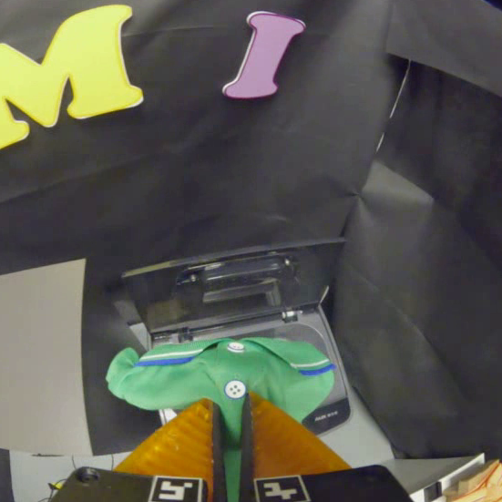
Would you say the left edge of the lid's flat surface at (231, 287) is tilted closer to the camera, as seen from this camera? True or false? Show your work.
Normal (right, down, forward): [0.30, 0.66, -0.69]
Result: True.
